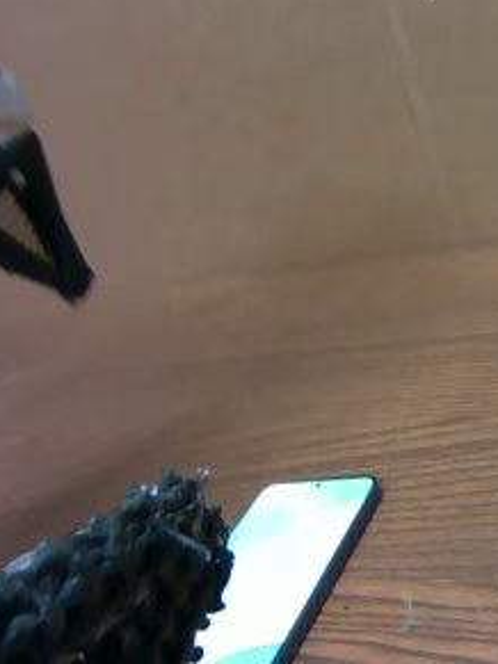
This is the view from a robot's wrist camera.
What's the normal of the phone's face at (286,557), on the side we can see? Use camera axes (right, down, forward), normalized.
x=-0.42, y=-0.83, z=-0.36
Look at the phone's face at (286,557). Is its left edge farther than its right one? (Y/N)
Y
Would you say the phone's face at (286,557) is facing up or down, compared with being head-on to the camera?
Up.
